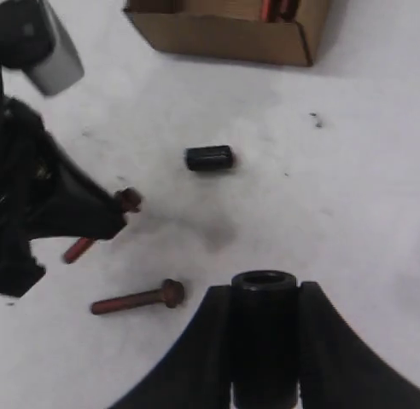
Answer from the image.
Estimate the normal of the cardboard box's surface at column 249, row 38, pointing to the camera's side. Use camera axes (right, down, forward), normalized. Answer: x=-0.31, y=0.93, z=-0.22
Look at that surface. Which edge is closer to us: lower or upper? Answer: the upper edge
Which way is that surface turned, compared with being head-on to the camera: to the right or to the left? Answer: to the left
